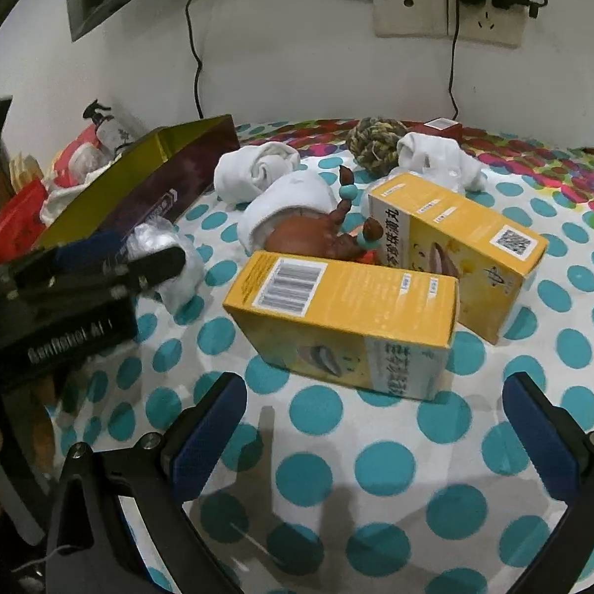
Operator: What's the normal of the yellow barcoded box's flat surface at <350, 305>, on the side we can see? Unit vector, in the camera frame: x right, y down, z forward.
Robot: [-0.27, -0.59, -0.76]
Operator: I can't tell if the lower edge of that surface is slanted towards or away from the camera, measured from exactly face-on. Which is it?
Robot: towards
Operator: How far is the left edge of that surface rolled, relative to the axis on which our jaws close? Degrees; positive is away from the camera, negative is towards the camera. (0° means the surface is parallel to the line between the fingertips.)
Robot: 5
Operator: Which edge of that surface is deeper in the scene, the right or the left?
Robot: left
